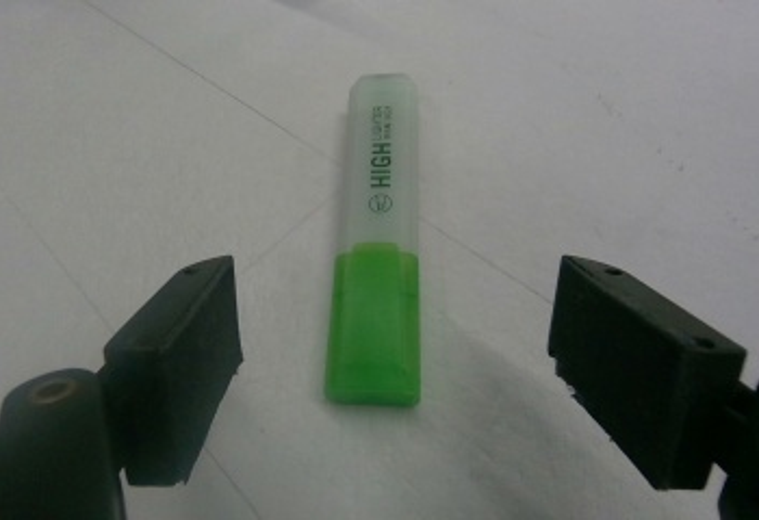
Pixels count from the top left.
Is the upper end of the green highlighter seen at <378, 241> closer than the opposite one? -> no
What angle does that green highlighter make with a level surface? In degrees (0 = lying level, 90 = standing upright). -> 0°
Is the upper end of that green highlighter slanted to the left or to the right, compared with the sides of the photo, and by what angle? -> right by 1°
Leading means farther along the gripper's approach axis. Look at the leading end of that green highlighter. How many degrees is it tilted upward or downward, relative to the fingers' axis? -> up by 39°
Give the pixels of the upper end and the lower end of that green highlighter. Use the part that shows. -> <382, 74> and <374, 403>
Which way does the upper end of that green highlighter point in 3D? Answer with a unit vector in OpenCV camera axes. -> x=0.02, y=-0.84, z=0.54
